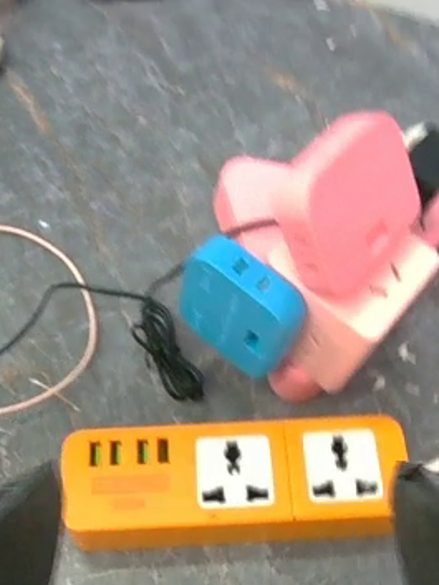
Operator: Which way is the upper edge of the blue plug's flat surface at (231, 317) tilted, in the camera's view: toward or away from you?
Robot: Toward
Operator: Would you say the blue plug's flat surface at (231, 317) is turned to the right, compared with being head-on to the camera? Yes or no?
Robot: No
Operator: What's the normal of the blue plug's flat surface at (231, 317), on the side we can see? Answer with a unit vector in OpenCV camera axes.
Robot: x=-0.61, y=0.63, z=-0.48
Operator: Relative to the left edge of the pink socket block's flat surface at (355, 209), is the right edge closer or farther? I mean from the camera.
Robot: Farther
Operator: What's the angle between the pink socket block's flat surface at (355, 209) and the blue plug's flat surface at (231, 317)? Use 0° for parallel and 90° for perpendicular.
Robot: 88°
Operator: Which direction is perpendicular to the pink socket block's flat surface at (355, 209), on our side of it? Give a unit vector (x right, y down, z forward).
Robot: x=0.67, y=0.13, z=-0.73
